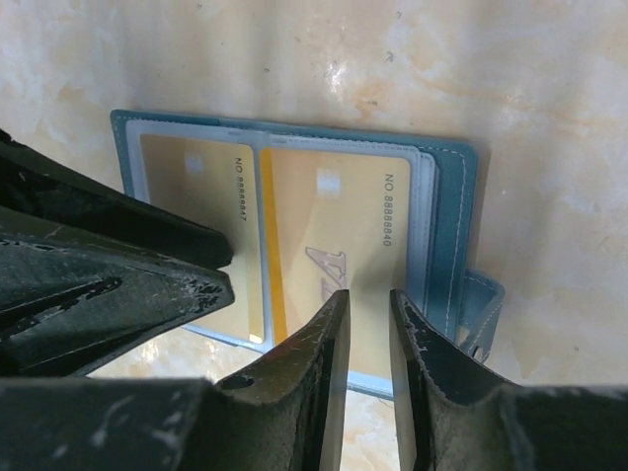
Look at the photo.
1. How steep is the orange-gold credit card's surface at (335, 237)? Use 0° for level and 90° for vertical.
4°.
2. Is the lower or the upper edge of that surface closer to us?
The upper edge.
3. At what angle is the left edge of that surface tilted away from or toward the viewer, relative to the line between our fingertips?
Away from the viewer by 20°.
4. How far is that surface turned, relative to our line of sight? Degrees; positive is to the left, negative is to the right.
27
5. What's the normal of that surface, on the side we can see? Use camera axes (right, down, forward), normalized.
(-0.47, 0.31, -0.83)
